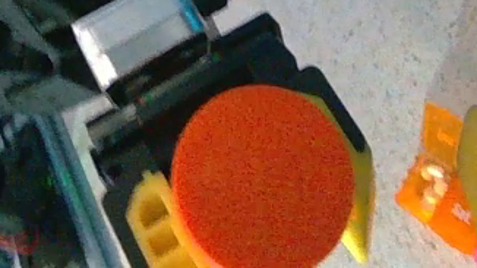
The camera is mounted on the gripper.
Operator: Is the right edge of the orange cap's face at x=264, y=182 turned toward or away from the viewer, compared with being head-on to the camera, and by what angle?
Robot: 3° away
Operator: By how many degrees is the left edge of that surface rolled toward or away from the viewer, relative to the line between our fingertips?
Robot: 1° away
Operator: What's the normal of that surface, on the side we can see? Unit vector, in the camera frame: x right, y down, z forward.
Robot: x=0.02, y=-0.18, z=-0.98
